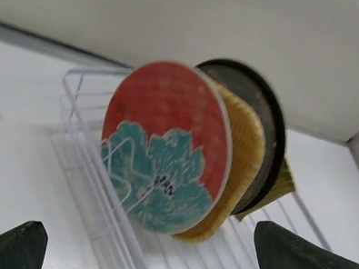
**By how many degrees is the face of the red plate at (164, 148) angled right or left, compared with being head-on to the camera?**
40° left

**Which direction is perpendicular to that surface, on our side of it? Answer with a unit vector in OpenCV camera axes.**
x=-0.61, y=-0.01, z=-0.79

